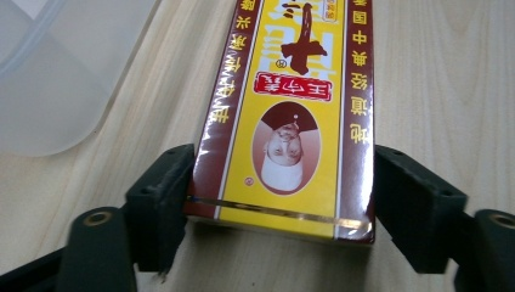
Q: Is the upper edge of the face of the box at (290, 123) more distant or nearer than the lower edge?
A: more distant
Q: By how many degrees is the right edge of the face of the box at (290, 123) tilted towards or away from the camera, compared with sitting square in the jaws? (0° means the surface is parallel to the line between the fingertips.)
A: 2 degrees towards the camera
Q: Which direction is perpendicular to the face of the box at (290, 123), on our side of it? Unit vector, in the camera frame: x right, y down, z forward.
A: [-0.04, -0.33, -0.94]
